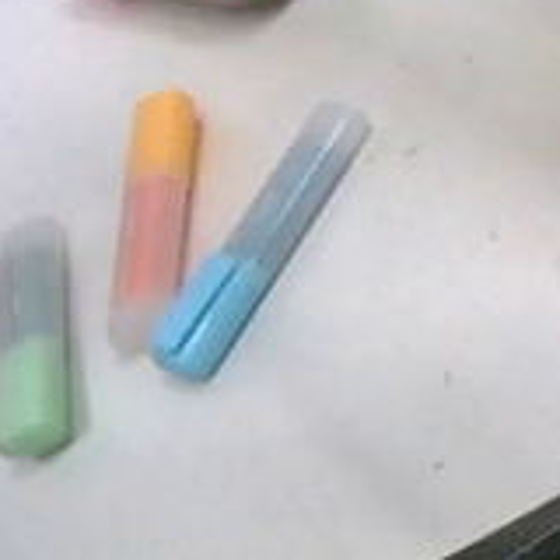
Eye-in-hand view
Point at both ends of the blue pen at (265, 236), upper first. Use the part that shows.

(354, 107) and (172, 372)

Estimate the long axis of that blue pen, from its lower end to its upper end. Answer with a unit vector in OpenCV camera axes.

[0.49, -0.83, 0.26]

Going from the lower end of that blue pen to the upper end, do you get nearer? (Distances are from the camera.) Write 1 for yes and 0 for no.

0

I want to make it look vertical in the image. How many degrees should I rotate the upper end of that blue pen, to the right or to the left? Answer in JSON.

{"turn": "left", "degrees": 35}

